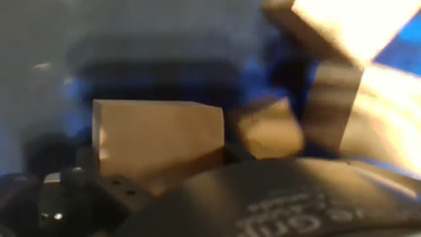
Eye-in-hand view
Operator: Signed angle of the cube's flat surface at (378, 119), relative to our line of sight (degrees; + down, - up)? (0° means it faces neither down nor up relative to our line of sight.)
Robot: 14
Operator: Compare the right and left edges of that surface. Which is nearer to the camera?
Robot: Left
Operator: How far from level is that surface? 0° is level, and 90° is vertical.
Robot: 1°
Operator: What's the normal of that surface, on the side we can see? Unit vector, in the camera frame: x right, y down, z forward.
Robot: (0.25, 0.22, -0.94)
